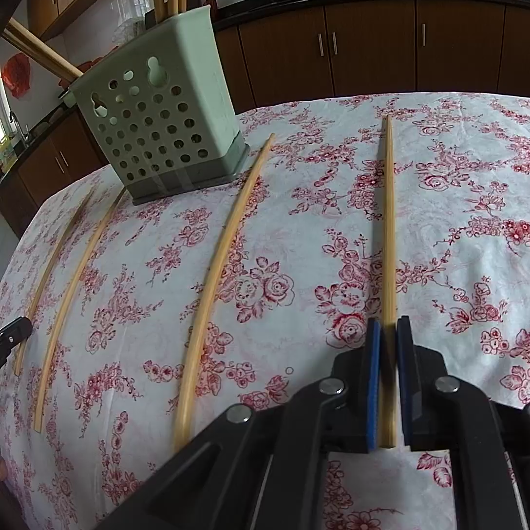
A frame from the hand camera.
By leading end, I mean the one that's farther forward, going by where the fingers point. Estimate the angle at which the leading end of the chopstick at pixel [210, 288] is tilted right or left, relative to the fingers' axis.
5 degrees left

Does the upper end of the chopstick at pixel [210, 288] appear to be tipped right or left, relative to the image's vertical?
right

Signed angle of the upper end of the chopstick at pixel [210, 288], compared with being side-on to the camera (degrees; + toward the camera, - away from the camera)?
-40

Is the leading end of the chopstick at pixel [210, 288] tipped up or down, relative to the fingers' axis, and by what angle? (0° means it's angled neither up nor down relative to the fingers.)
36 degrees up

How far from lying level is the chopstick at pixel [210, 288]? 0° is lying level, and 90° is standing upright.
0 degrees

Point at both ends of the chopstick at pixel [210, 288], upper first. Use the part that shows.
[273, 133] and [180, 451]

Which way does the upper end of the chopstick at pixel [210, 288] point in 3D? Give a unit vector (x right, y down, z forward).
[0.19, -0.79, 0.59]

